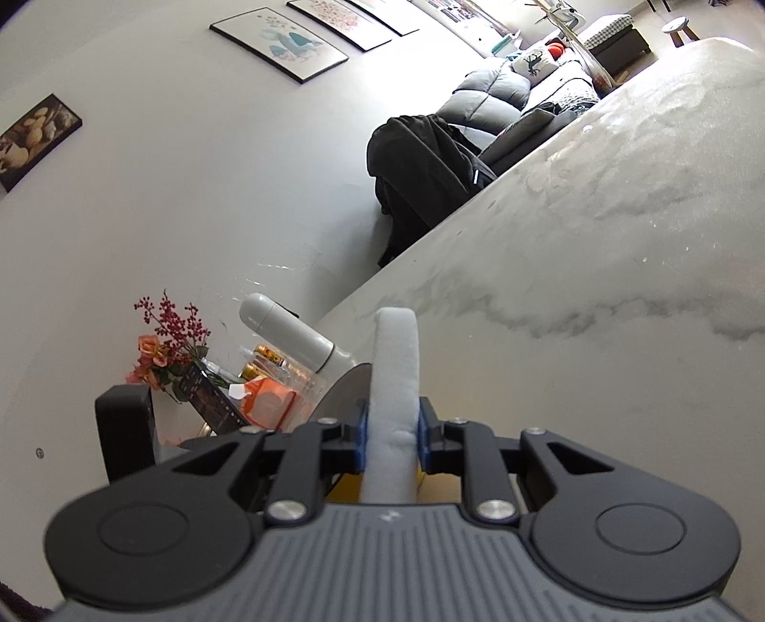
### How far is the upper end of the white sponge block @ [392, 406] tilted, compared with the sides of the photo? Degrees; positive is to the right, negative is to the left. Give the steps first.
Ends: upper [395, 307]; lower [390, 504]
Result: 2

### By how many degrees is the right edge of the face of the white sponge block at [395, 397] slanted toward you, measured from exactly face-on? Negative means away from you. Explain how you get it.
Normal (right, down, forward): x=0.09, y=-0.72, z=-0.69
Result: -8

